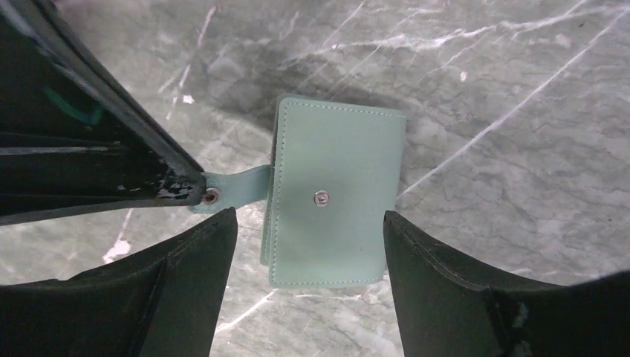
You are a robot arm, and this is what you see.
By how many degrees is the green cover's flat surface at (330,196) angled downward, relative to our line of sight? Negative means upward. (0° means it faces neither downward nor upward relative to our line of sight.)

12

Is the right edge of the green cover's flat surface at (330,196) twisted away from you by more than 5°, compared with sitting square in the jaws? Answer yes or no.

Yes.

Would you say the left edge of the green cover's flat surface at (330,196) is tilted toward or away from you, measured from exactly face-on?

Toward me.

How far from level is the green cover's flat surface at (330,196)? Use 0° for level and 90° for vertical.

27°.

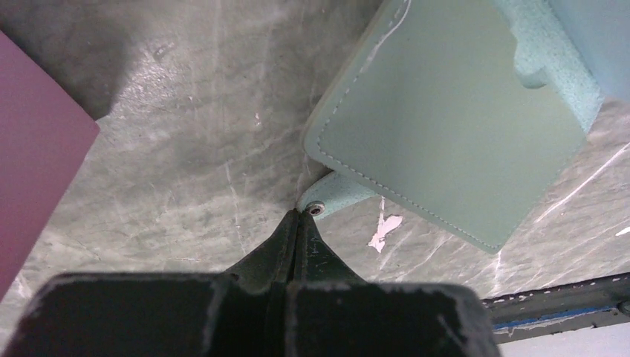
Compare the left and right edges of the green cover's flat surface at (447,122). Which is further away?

The right edge.

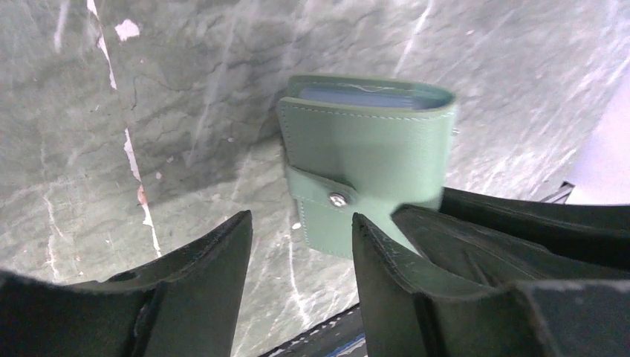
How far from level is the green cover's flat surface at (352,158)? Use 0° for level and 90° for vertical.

58°.

